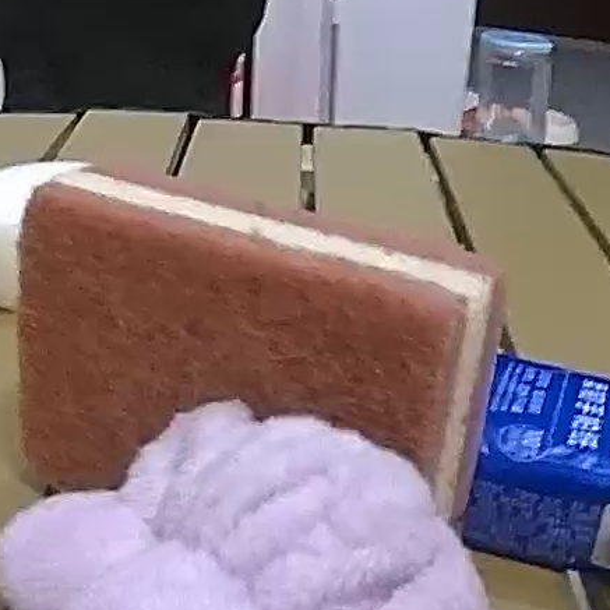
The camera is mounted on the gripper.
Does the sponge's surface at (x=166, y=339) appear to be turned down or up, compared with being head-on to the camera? down
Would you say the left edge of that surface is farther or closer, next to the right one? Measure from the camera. farther
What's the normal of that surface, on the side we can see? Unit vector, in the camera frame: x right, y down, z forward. [-0.47, 0.30, -0.83]
